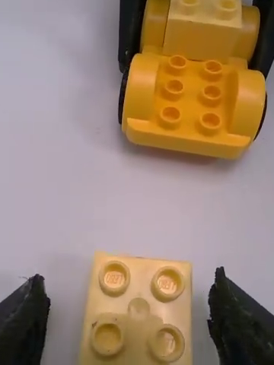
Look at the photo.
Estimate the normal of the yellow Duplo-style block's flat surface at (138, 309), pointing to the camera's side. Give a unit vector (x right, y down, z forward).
[0.05, -0.45, -0.89]
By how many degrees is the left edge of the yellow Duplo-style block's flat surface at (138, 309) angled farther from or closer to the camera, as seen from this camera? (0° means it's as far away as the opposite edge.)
closer to the camera by 3 degrees
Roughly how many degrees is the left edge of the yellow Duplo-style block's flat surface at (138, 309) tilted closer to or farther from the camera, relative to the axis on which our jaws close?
closer to the camera by 1 degree
